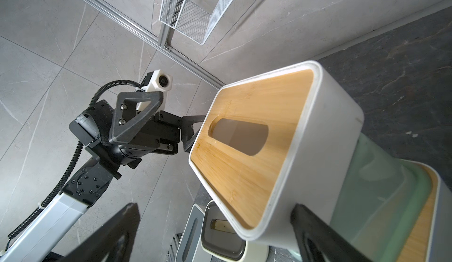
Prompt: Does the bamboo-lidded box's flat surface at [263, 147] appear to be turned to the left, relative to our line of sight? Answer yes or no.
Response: Yes.

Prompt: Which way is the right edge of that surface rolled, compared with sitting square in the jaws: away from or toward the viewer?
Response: Toward.

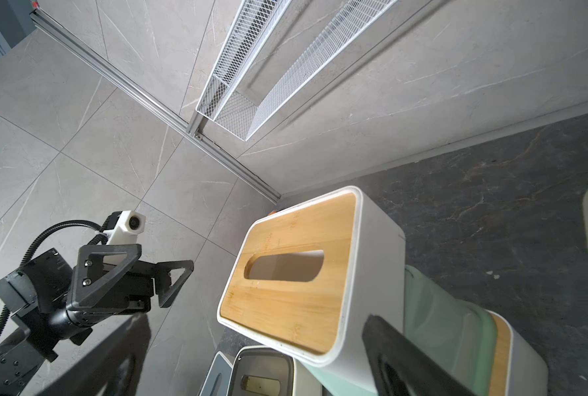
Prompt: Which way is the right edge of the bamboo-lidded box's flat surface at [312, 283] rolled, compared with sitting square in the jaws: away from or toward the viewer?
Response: Toward.

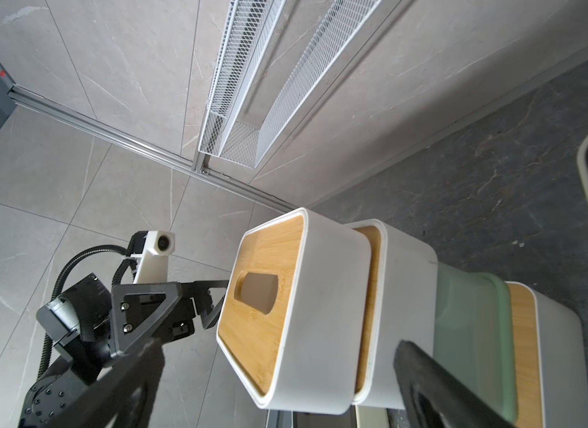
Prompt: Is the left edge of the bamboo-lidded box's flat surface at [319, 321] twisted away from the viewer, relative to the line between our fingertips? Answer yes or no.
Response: No.

